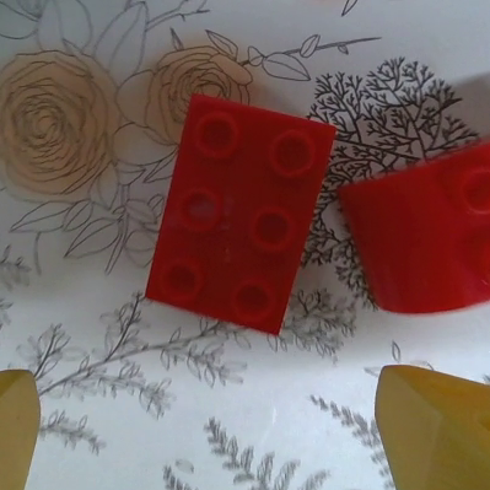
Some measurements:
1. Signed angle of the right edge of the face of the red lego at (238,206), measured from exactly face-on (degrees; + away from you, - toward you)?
-3
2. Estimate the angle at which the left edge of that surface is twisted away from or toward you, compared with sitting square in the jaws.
away by 7 degrees
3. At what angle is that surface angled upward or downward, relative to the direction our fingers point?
up by 20 degrees
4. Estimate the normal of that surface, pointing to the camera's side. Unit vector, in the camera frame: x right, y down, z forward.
x=-0.04, y=0.17, z=-0.98
